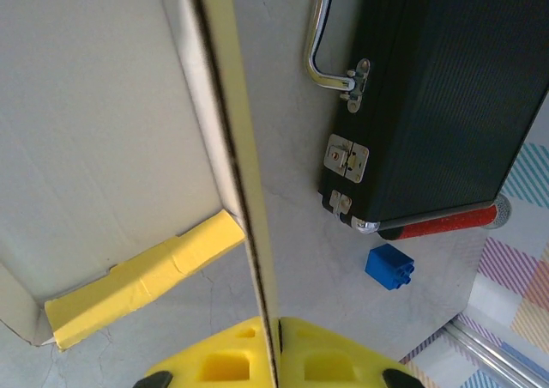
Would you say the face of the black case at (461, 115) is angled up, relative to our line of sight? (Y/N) N
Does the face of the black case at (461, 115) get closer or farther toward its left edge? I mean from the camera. Closer
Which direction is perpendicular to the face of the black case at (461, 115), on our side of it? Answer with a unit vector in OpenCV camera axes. (0.53, 0.41, -0.74)
